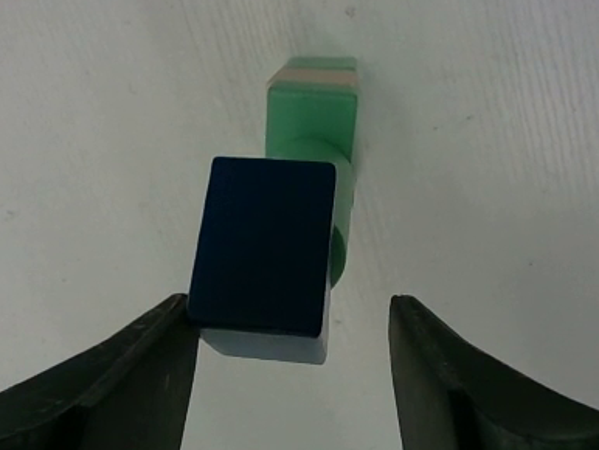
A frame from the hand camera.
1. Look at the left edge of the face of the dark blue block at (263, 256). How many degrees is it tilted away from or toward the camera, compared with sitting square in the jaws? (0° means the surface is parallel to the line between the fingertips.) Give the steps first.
Normal (right, down, forward): [-0.07, -0.37, -0.92]
Line between the fingertips: [1.00, 0.00, -0.02]
Result: away by 3°
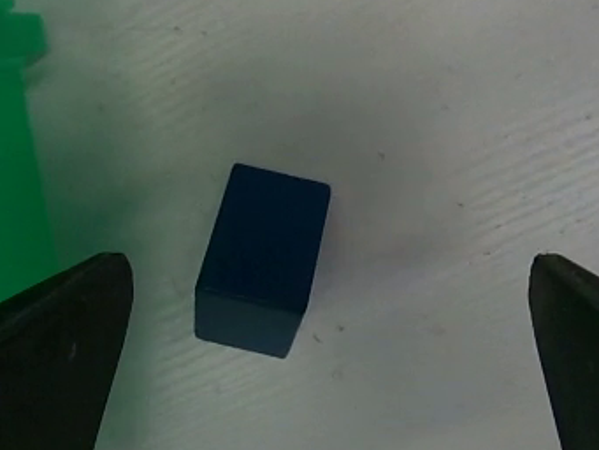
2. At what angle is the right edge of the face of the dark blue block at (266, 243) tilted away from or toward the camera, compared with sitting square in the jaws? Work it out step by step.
Normal (right, down, forward): [0.13, -0.43, -0.90]
Line between the fingertips: [1.00, 0.01, -0.07]
Result: away by 11°
